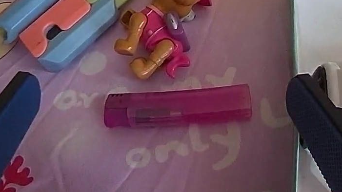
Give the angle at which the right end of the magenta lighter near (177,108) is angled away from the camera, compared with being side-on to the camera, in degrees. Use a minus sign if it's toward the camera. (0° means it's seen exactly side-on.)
-7
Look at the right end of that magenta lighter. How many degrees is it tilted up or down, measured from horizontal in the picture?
Up by 4°
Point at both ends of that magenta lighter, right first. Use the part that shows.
(250,100) and (104,111)
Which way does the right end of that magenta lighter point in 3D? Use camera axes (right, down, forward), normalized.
x=0.99, y=-0.07, z=-0.13
